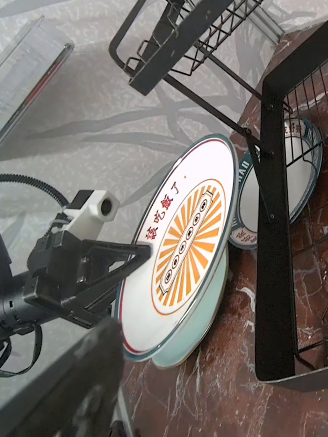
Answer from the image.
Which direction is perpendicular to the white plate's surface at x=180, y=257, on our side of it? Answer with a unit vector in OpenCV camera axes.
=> (-0.87, -0.36, -0.35)
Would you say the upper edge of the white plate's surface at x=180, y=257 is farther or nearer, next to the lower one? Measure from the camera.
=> Farther.
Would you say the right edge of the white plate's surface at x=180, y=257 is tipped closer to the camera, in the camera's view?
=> Yes.
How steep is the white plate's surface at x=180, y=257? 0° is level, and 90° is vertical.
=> 3°.
